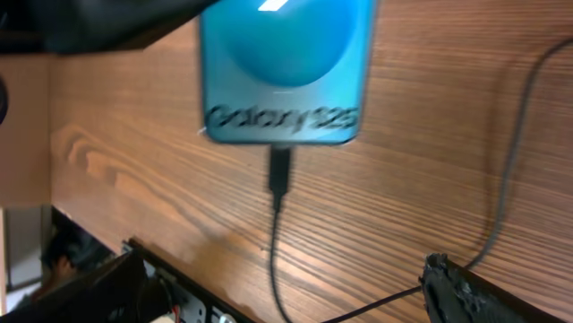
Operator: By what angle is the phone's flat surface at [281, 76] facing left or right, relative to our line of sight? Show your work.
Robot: Normal (right, down, forward): (0.12, 0.40, -0.91)
Result: 6° right
